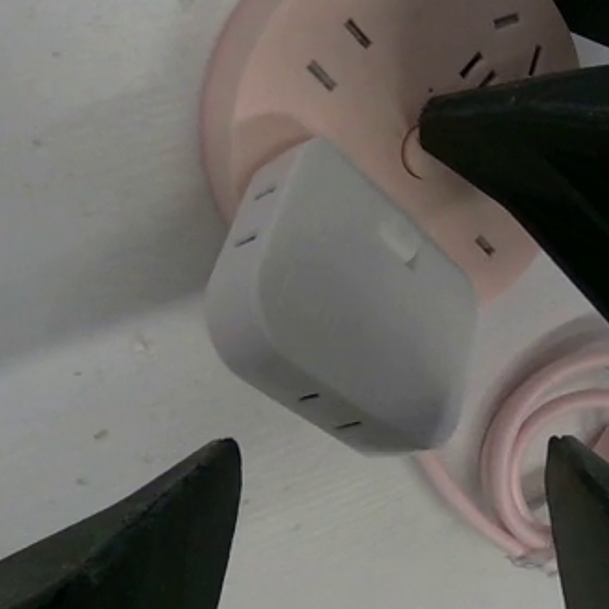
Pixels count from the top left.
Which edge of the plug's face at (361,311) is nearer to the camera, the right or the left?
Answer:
Left.
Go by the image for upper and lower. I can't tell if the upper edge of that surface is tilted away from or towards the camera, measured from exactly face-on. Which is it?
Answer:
Away.
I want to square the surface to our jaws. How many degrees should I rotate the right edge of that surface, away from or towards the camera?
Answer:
Turn it towards the camera by 47°.
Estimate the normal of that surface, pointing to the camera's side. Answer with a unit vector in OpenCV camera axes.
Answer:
[0.62, -0.20, -0.76]
